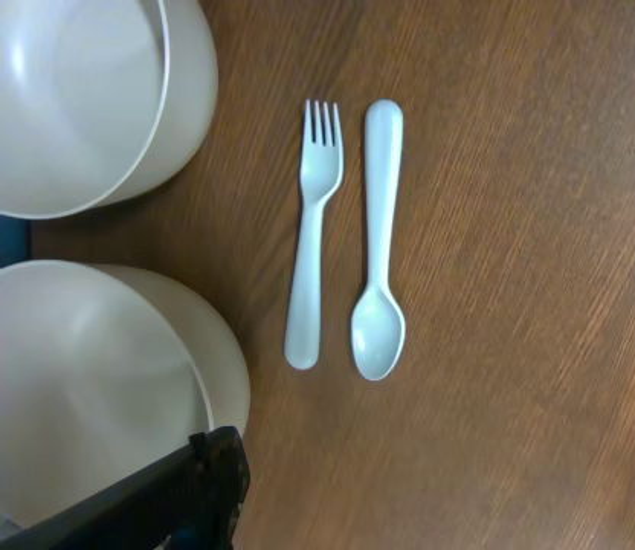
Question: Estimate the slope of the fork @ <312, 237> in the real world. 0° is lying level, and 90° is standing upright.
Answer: 1°

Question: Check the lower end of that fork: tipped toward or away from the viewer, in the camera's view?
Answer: away from the viewer

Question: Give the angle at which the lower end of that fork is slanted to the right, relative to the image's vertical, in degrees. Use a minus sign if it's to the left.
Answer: -7

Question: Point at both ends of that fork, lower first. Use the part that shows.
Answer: <296, 368> and <329, 103>

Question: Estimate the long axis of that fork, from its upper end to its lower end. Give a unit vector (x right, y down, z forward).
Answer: x=-0.11, y=0.97, z=0.21

